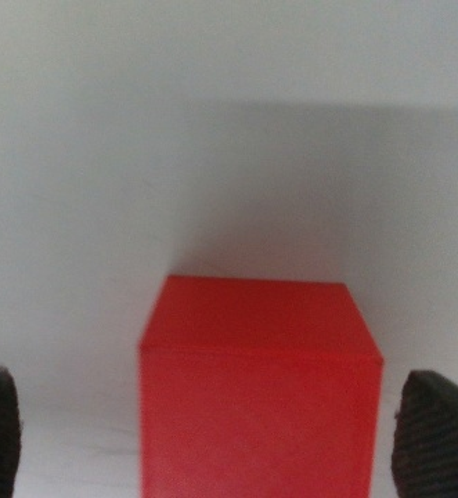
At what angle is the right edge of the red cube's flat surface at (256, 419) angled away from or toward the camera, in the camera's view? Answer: 3° away
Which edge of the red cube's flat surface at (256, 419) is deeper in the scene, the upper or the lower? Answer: Lower
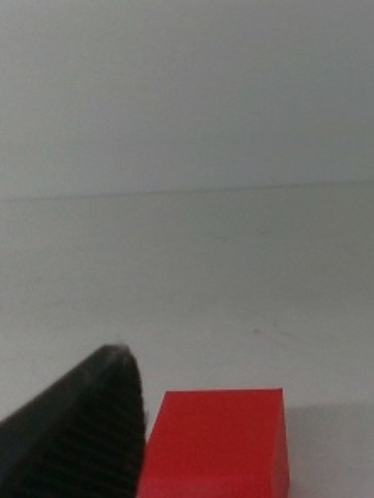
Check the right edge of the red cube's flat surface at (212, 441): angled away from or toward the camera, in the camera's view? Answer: Toward
